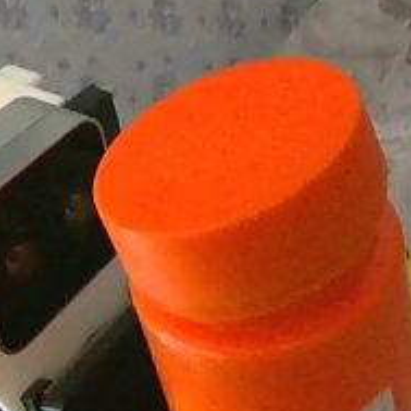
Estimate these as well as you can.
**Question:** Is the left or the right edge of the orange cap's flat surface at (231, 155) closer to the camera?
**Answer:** right

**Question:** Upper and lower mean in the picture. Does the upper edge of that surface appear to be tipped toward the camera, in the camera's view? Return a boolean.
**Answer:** false

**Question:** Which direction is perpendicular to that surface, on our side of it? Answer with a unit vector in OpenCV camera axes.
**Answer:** [-0.34, -0.73, -0.59]

